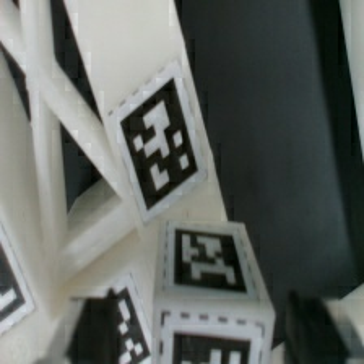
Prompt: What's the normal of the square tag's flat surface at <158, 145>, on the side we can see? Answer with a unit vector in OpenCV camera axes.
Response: (0.00, 0.34, -0.94)

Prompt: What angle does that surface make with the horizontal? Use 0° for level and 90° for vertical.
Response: 2°

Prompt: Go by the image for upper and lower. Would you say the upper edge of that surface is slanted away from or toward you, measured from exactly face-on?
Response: toward me

